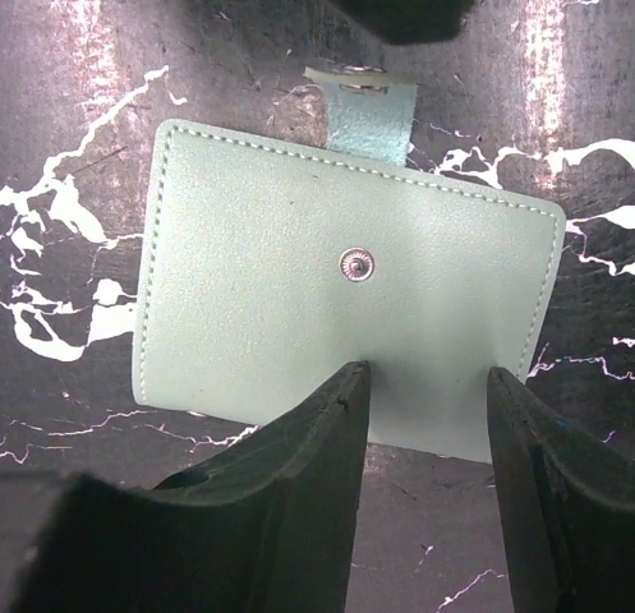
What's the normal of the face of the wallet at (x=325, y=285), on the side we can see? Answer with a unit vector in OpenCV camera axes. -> [-0.17, 0.24, -0.96]
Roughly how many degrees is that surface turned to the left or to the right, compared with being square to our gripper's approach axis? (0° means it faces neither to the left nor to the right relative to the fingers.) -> 2° to the right
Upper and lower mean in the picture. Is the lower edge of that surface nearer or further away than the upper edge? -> further away
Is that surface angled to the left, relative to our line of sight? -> yes
